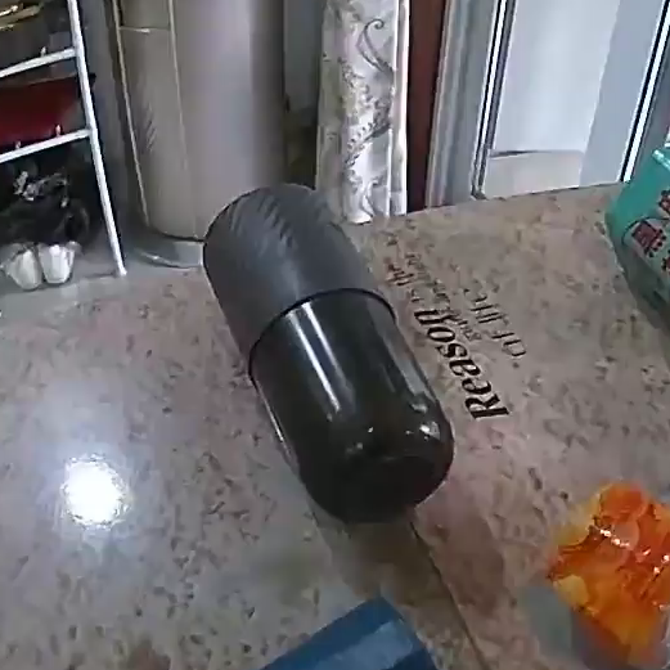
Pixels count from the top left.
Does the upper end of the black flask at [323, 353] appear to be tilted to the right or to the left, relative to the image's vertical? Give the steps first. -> Ends: upper [246, 192]; lower [402, 515]
Result: left
